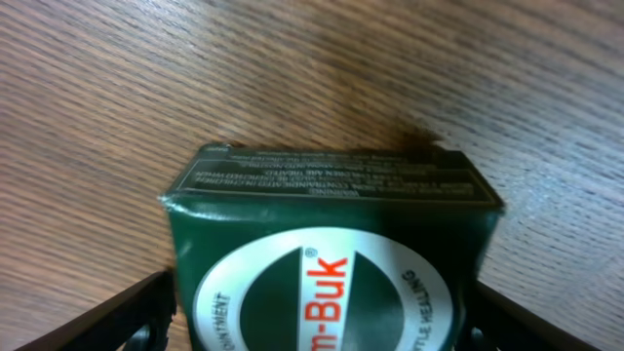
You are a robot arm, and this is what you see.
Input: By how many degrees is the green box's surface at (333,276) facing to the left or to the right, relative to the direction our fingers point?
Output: Left by 1°.
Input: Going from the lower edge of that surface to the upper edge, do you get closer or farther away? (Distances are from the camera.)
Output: Closer.
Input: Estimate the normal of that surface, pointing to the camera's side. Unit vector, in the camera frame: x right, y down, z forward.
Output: (-0.03, 0.42, -0.91)
